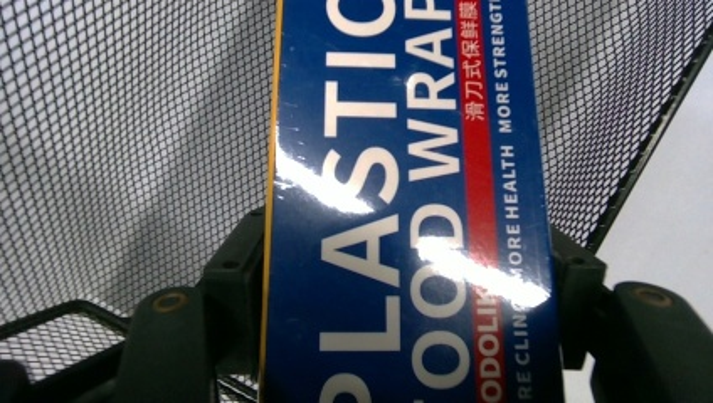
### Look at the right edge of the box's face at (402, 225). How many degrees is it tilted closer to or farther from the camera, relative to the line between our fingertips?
1 degree closer to the camera

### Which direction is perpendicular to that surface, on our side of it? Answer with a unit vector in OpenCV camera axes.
(-0.02, -0.18, -0.98)

